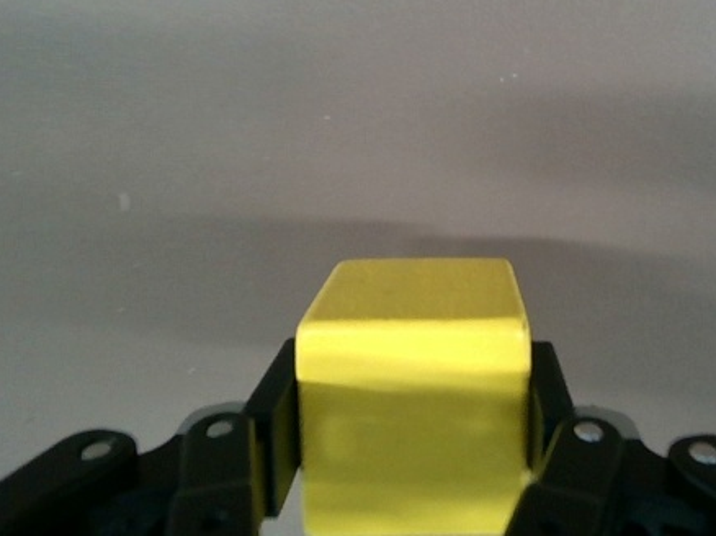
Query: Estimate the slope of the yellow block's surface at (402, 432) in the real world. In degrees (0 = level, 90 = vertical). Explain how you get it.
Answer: Normal (right, down, forward): (-0.16, 0.24, -0.96)
Up: (-0.20, 0.41, -0.89)
Result: 11°
